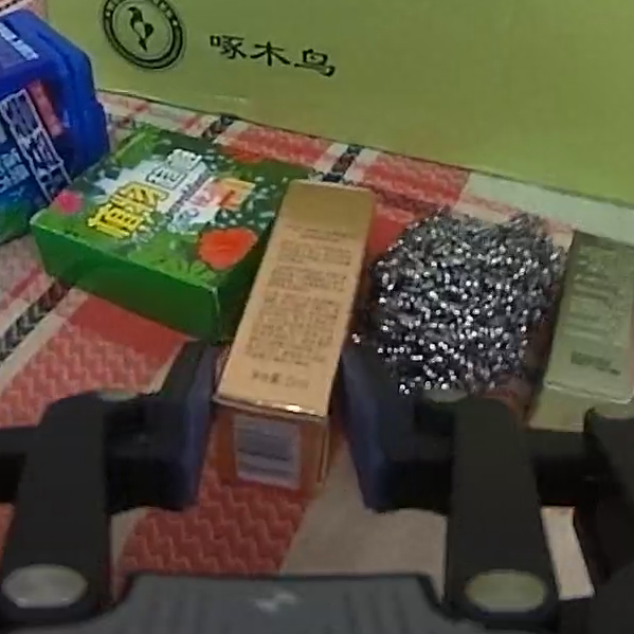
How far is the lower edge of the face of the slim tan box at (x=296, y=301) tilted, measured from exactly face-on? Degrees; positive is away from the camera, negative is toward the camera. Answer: -46
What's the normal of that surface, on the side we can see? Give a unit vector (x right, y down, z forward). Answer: [0.00, -0.71, -0.71]
